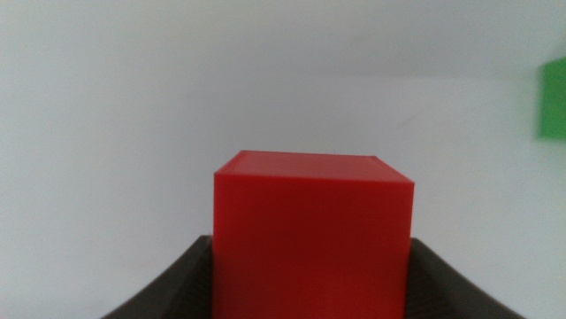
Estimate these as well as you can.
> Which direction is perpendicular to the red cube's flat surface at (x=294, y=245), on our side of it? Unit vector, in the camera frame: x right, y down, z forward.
[-0.02, 0.12, -0.99]
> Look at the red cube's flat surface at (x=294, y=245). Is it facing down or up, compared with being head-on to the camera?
down
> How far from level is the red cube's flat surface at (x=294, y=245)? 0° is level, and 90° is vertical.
5 deg
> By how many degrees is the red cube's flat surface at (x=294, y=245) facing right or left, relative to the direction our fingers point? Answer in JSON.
{"direction": "left", "degrees": 1}
